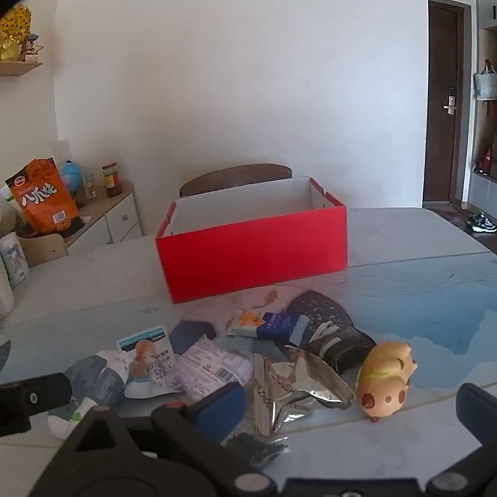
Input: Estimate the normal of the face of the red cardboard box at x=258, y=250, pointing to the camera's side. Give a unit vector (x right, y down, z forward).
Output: x=0.09, y=0.44, z=-0.89
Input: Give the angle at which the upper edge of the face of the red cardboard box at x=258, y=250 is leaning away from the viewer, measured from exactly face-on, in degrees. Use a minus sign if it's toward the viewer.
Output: -27
